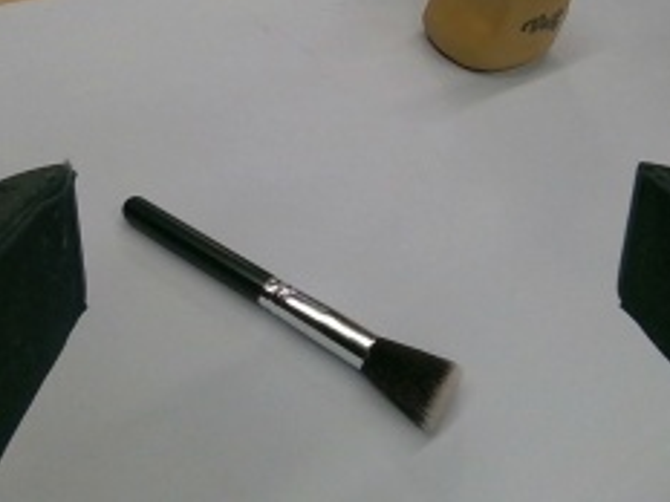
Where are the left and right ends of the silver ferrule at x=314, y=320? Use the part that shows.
x=263, y=289 and x=368, y=352
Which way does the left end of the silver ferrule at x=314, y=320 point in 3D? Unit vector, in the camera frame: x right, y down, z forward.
(-0.85, -0.45, 0.28)
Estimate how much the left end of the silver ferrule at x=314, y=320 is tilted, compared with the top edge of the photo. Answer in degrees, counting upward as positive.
31
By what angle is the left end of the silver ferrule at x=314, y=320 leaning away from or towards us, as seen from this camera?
away by 15°
